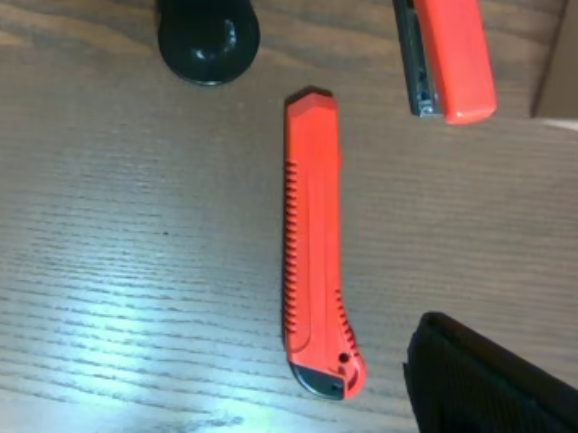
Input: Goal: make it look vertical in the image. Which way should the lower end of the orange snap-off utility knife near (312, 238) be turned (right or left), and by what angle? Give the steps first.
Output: Ends: lower (317, 397); upper (307, 92)
Result: turn it left by 2°
